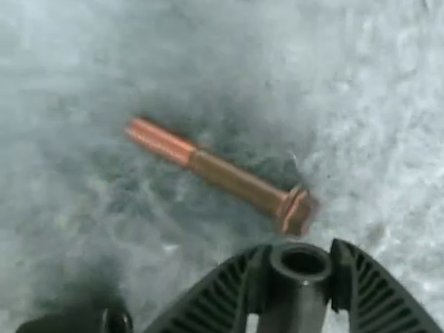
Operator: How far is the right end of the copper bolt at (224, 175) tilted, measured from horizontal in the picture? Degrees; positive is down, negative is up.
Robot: 27
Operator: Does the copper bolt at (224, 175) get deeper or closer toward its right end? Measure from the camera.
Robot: Closer
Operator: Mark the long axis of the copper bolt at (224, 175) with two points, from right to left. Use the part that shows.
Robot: (312, 220) and (128, 125)
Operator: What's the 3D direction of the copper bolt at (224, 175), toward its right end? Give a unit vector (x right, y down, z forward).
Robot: [0.82, 0.43, -0.37]
